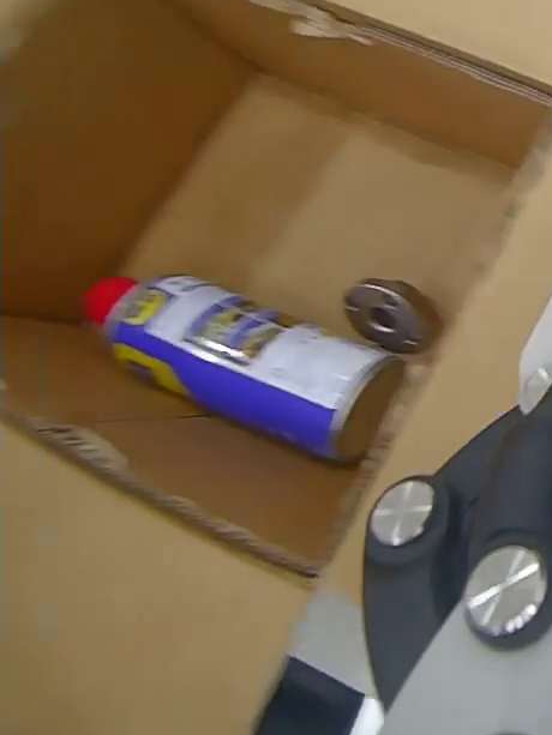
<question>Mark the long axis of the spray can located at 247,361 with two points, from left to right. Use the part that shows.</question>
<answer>91,289 and 385,419</answer>
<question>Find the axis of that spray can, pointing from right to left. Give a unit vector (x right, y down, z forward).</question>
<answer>[-0.76, -0.42, 0.50]</answer>
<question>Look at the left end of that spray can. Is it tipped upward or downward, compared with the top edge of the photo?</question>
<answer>up</answer>
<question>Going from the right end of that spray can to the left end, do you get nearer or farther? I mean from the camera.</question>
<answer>farther</answer>
